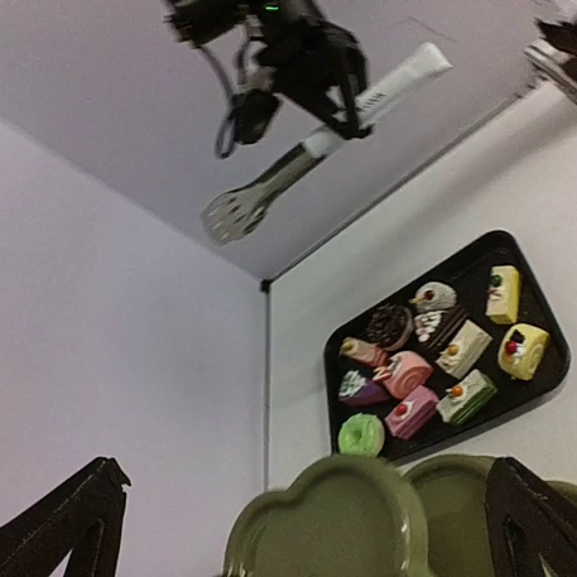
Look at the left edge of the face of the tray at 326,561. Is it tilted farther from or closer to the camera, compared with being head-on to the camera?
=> Farther from the camera
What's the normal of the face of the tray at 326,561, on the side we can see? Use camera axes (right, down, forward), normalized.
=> [-0.79, -0.35, -0.50]
